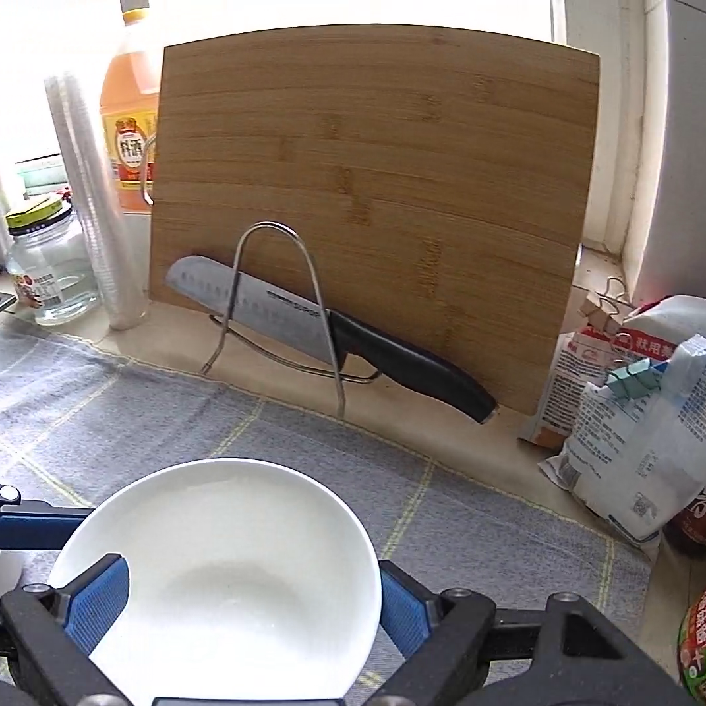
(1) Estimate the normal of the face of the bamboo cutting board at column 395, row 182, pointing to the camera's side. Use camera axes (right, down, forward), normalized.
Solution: [-0.40, 0.21, -0.89]
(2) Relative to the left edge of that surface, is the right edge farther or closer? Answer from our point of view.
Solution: closer
